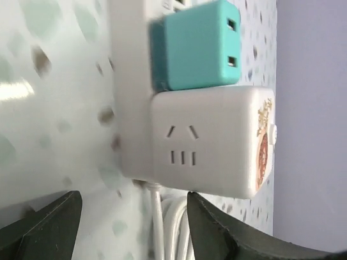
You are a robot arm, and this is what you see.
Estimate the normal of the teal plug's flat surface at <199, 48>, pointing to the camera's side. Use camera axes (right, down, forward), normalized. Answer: (-0.52, 0.15, -0.84)
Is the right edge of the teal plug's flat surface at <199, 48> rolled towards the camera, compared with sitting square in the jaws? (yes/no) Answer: Yes.
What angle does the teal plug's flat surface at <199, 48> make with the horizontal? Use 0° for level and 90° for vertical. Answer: 88 degrees.
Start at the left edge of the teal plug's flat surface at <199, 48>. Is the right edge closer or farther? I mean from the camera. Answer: Closer.
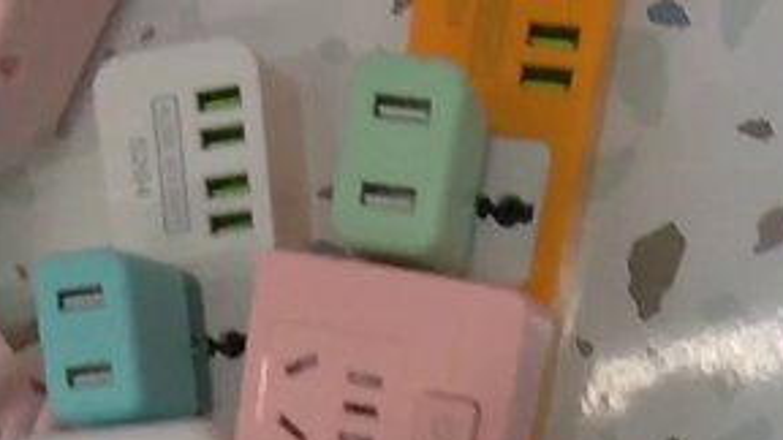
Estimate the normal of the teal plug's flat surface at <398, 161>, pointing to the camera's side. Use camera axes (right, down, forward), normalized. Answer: (-0.20, -0.21, -0.96)
